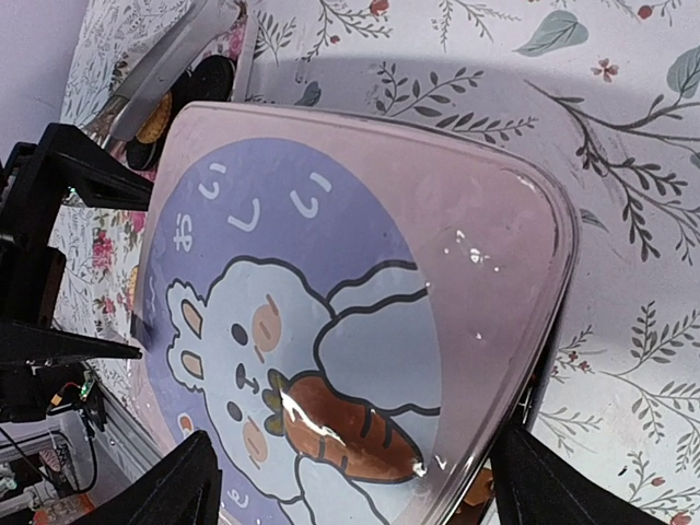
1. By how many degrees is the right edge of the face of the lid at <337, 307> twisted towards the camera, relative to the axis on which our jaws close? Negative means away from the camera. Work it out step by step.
Normal (right, down, forward): x=-0.54, y=-0.03, z=-0.84
Line between the fingertips: x=1.00, y=-0.02, z=-0.01
Result: 32
